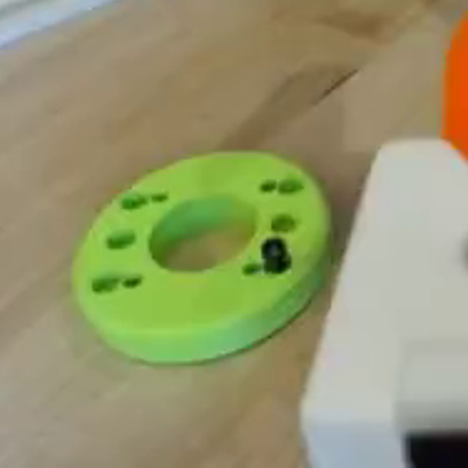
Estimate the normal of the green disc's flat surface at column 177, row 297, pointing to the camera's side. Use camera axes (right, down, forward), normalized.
[-0.23, -0.66, -0.72]
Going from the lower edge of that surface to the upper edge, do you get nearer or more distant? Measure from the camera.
More distant.
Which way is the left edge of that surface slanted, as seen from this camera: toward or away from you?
Away.
